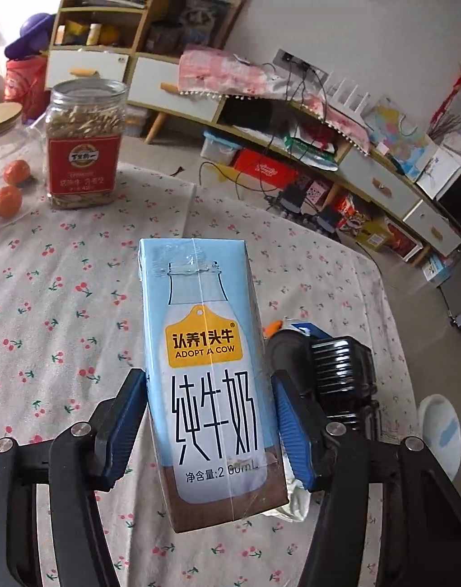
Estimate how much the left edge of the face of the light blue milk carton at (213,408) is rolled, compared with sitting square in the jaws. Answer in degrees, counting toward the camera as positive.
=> 5
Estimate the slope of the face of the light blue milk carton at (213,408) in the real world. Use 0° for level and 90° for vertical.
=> 22 degrees
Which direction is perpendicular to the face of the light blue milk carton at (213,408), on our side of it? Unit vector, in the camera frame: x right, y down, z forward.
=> (0.18, -0.29, -0.94)
